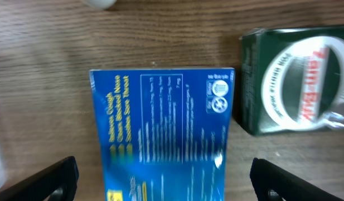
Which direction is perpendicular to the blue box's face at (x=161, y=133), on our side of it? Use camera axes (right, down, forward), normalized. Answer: x=0.02, y=0.22, z=-0.98
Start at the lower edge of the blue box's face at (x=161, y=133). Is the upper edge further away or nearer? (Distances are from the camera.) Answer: Nearer
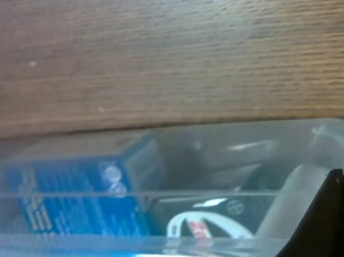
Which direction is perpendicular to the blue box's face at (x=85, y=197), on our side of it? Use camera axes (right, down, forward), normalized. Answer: x=-0.57, y=0.38, z=-0.73
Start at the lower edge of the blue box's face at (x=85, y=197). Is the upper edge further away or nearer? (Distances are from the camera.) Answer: Nearer
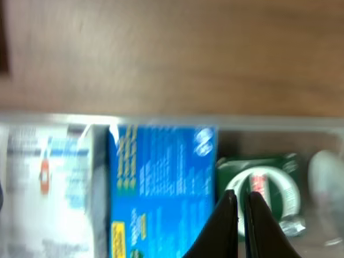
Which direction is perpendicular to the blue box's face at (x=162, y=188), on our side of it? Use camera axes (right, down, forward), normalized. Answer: x=-0.26, y=0.09, z=-0.96
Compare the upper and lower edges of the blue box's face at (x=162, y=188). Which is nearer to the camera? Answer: Upper
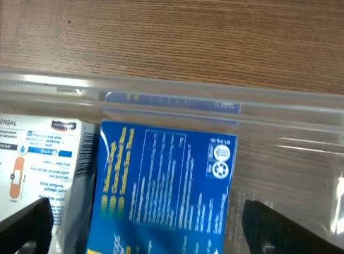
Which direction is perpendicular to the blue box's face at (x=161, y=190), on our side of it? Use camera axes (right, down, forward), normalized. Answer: x=-0.04, y=-0.11, z=-0.99
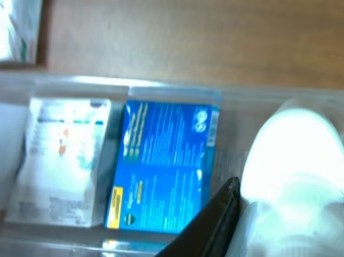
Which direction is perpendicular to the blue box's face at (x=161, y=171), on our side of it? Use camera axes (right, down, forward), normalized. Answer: x=-0.38, y=-0.09, z=-0.92
